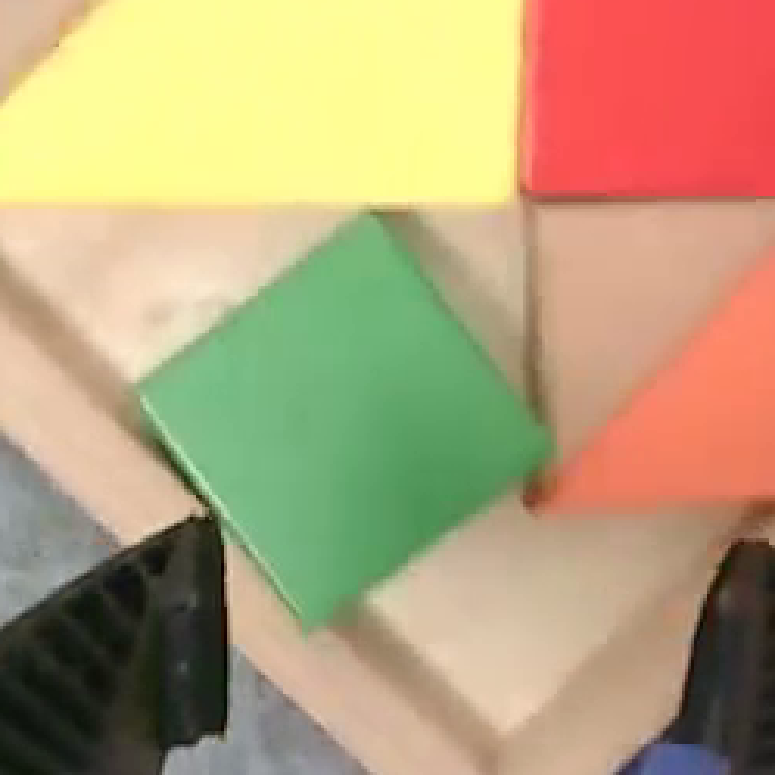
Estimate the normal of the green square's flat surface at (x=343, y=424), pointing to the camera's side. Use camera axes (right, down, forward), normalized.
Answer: x=0.12, y=0.20, z=-0.97
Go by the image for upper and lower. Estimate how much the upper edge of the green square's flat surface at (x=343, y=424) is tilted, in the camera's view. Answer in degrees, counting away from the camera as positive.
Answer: -13
